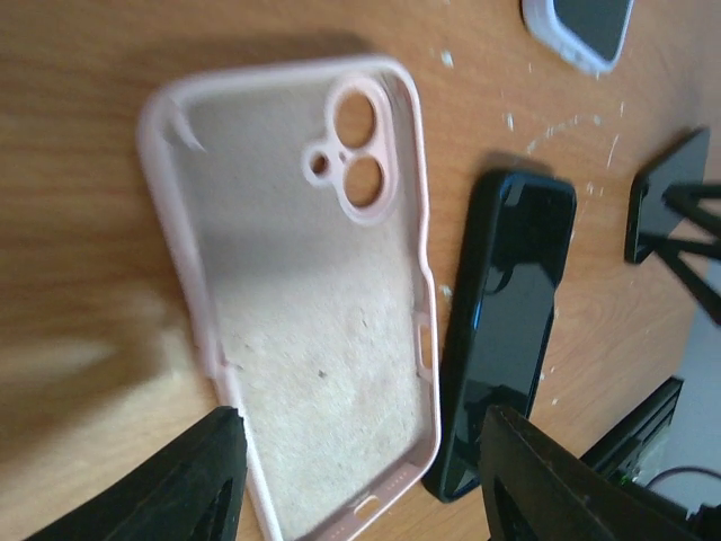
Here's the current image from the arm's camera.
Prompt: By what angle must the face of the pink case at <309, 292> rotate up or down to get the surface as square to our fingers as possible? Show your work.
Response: Normal (right, down, forward): (0.65, 0.22, -0.73)
Fingers: (0.00, -0.42, 0.91)
Result: turn it 7° down

